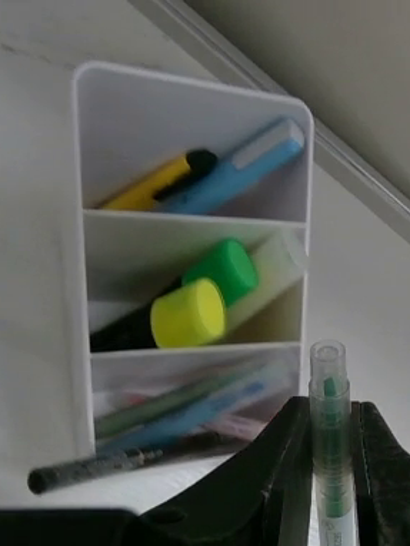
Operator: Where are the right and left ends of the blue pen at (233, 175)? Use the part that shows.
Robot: (301, 129) and (165, 222)
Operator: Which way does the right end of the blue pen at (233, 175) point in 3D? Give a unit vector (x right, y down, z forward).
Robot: (0.68, -0.43, -0.60)
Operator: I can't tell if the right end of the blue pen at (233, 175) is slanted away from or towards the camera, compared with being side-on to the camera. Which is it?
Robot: Towards.
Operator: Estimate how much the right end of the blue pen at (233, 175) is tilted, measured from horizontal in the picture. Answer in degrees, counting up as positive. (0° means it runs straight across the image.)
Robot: 35
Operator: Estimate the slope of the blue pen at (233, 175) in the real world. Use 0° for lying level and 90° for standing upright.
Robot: 60 degrees.
